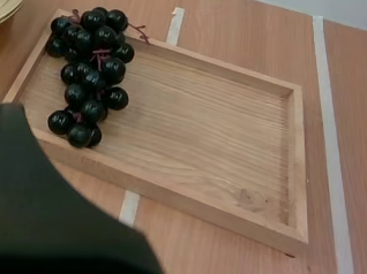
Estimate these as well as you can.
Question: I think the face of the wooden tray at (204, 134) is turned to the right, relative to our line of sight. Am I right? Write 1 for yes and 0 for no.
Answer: 1

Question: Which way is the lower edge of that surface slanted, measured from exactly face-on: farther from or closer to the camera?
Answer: Closer.

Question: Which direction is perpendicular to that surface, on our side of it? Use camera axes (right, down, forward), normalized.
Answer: (0.27, -0.53, -0.81)

